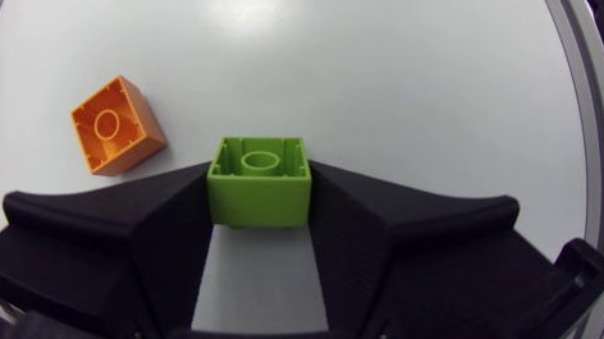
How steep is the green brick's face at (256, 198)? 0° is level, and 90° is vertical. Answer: 31 degrees
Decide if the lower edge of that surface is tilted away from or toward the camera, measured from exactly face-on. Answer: Away from the camera
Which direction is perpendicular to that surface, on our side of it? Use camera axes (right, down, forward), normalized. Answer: (0.09, 0.47, -0.88)
